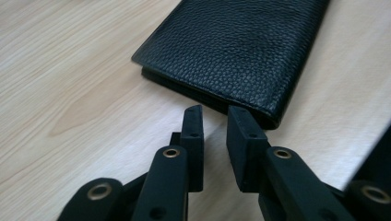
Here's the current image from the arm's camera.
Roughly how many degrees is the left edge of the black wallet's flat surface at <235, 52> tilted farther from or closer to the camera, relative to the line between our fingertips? farther from the camera by 7°
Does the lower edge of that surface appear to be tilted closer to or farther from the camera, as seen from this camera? closer to the camera
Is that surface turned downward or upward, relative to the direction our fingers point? upward
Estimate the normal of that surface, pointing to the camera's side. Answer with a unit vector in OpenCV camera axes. (-0.13, -0.46, -0.88)
